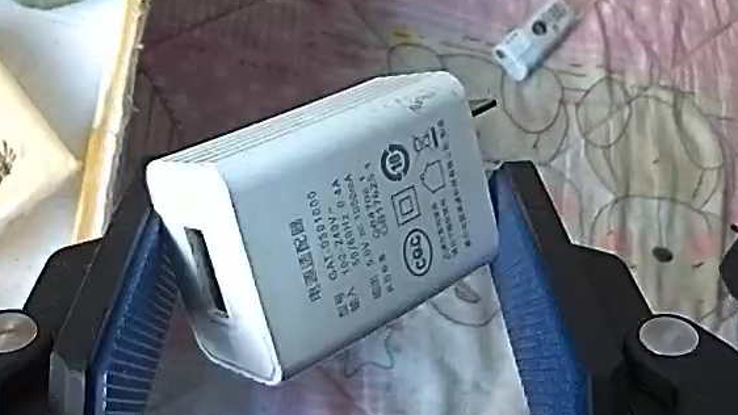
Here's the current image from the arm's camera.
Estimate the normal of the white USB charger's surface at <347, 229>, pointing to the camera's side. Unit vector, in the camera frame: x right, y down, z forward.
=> [0.61, 0.02, -0.79]
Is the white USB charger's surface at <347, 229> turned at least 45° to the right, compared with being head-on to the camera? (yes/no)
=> No.
